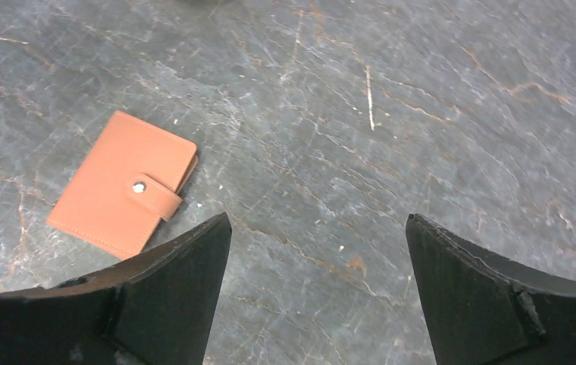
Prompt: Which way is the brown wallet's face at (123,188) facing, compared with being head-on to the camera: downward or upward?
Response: Upward

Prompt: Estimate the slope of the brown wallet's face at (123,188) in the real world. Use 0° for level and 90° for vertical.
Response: 5 degrees

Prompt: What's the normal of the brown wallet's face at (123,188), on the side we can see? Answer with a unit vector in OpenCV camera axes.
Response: (0.05, -0.24, -0.97)

